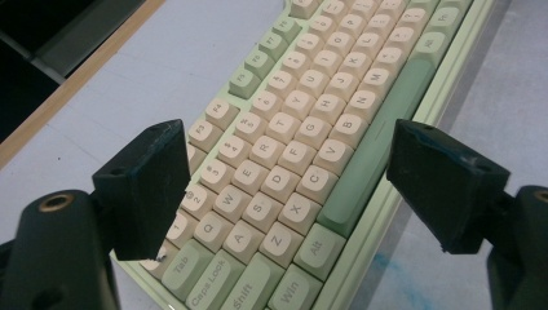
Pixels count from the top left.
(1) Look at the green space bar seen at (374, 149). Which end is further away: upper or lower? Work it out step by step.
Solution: Ends: lower (330, 229); upper (423, 59)
Axis, upper to lower (right, down, forward): x=-0.53, y=0.80, z=-0.27
Result: Upper
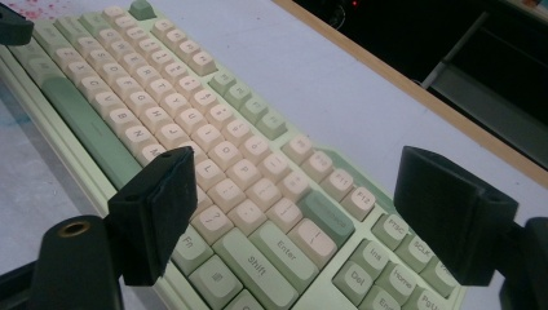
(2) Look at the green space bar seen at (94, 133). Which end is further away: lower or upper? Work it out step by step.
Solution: Ends: lower (131, 180); upper (50, 78)
Axis, upper to lower (right, down, forward): x=0.70, y=0.65, z=-0.30
Result: Upper
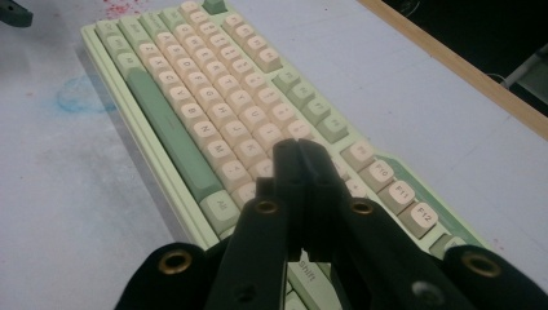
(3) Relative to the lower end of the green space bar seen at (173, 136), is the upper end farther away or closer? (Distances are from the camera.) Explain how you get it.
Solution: Ends: upper (132, 69); lower (209, 196)
Axis, lower to upper (right, down, forward): x=-0.57, y=-0.73, z=0.39
Result: Farther away
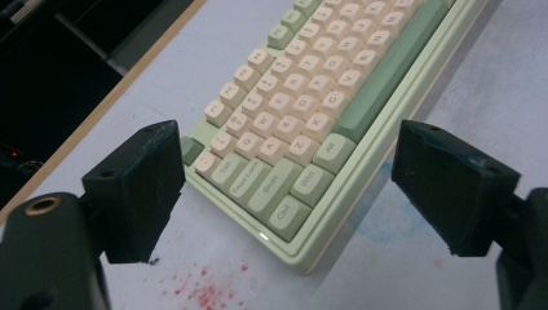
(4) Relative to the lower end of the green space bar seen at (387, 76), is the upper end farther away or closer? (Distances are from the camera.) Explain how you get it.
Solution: Ends: upper (441, 0); lower (343, 137)
Axis, lower to upper (right, down, forward): x=0.59, y=-0.78, z=0.17
Result: Farther away
